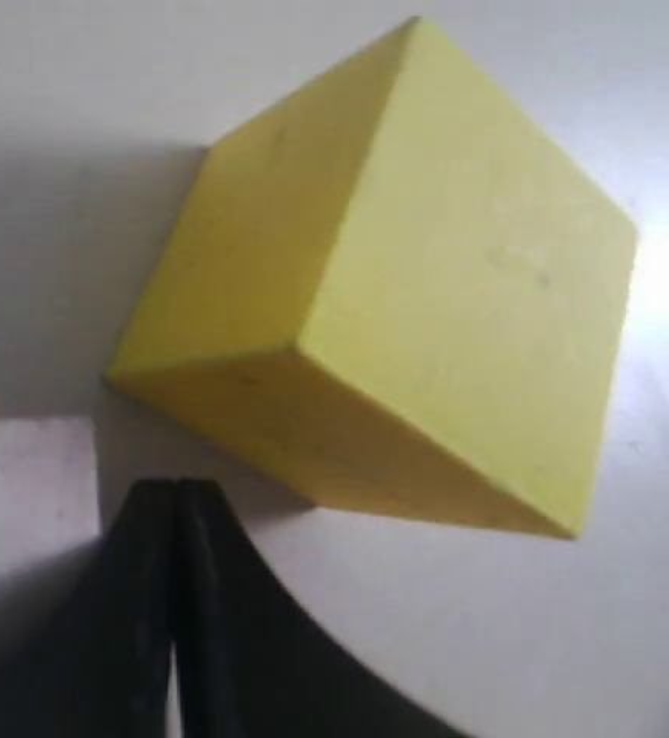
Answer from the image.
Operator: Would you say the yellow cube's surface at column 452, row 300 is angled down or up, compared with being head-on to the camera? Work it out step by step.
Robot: Normal (right, down, forward): x=0.66, y=-0.09, z=-0.75
Result: up
